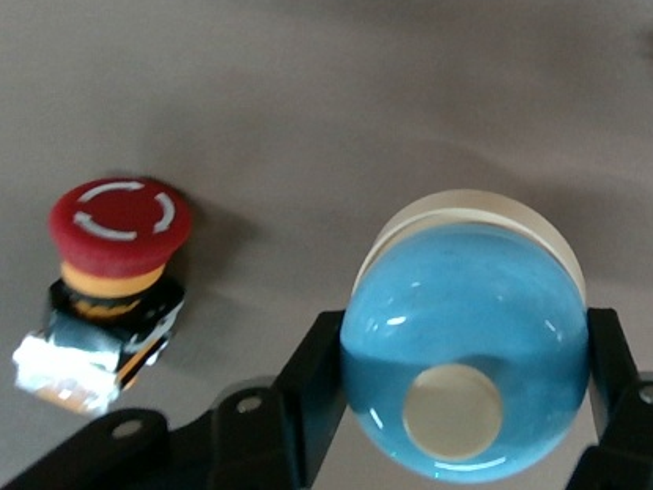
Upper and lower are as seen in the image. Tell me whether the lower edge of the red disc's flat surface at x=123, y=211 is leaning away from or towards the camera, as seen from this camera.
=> Towards
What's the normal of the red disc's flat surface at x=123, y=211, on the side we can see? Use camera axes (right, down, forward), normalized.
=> (0.21, -0.70, -0.68)
